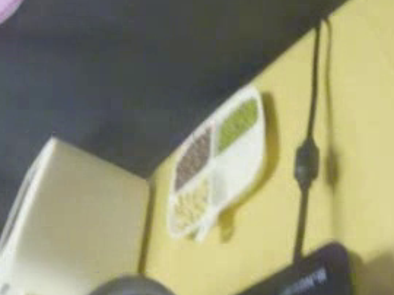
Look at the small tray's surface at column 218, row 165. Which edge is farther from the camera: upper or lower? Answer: The upper edge
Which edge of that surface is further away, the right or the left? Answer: The left edge
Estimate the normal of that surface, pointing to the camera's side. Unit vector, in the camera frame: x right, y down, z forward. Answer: [-0.82, -0.45, -0.35]
